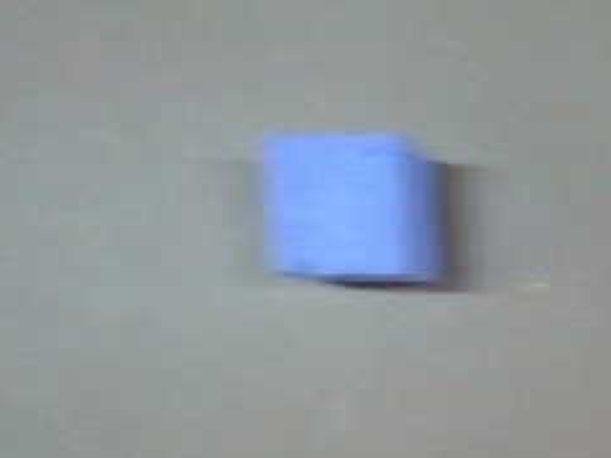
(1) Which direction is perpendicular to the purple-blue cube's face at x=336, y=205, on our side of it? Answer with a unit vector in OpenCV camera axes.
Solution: (-0.34, -0.12, -0.93)
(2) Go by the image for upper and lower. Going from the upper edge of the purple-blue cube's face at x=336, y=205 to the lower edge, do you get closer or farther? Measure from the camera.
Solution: closer
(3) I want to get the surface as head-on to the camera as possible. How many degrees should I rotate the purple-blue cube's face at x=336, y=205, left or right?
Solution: turn it 18 degrees right
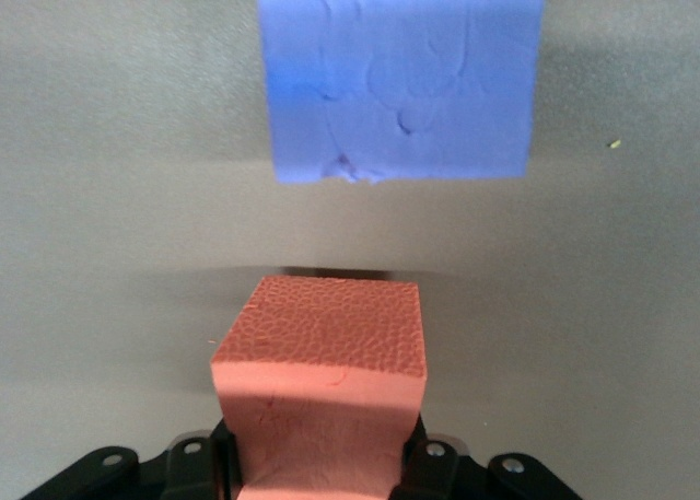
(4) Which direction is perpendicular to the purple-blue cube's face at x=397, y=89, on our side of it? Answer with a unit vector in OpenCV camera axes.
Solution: (-0.04, 0.32, -0.95)
